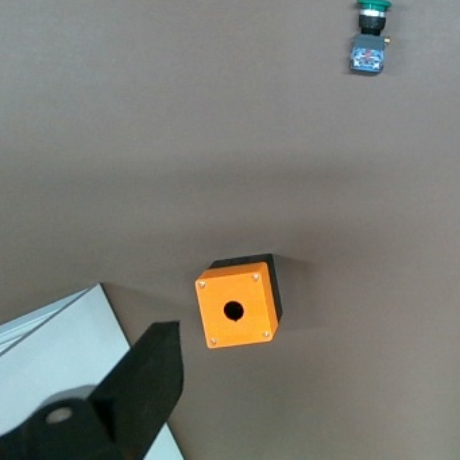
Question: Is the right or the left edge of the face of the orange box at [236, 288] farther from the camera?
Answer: Left

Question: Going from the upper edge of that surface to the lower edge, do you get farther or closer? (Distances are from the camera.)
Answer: Farther

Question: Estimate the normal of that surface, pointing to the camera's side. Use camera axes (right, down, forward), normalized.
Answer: [-0.27, 0.27, -0.92]

